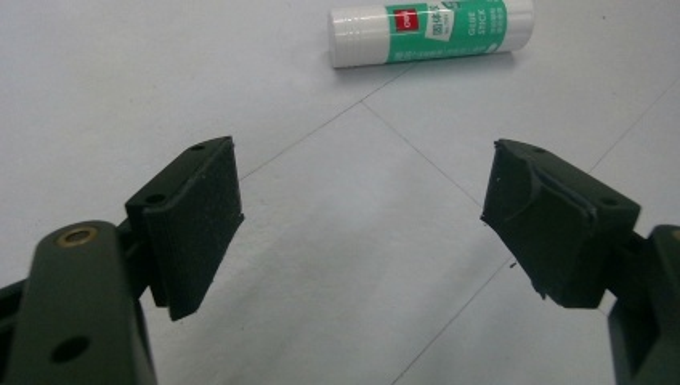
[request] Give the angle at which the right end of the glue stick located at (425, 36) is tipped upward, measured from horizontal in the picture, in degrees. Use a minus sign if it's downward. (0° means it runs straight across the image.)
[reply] 2
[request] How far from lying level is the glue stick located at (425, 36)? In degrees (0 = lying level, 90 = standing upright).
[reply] 1°
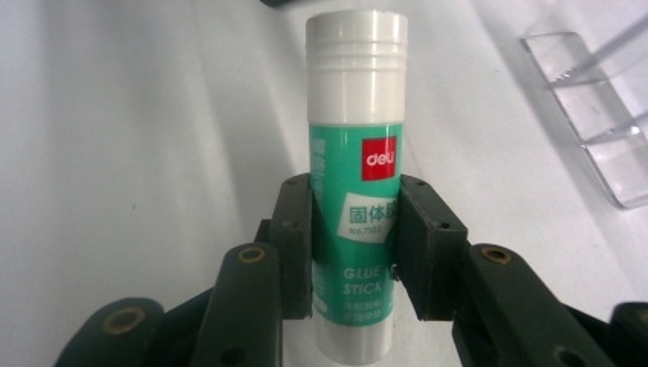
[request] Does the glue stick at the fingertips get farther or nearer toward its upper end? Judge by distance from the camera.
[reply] nearer
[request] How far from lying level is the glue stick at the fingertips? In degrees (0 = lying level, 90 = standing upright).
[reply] 31°
